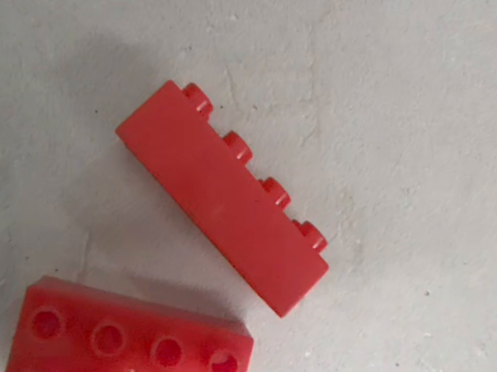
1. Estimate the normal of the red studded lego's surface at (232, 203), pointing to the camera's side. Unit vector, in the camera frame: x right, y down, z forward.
[0.14, -0.02, -0.99]
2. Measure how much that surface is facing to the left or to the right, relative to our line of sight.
right by 7 degrees
